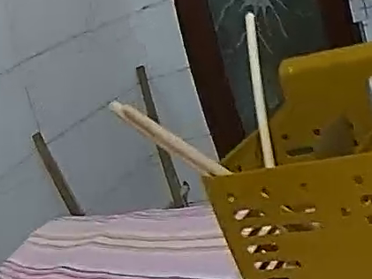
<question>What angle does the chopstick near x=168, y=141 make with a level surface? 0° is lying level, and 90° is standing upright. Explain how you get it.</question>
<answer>Ends: left x=111, y=101; right x=228, y=178
Axis, right to left (right, down, forward): x=-0.83, y=-0.50, z=-0.24
Up: x=-0.37, y=-0.90, z=-0.23
Result: 55°</answer>
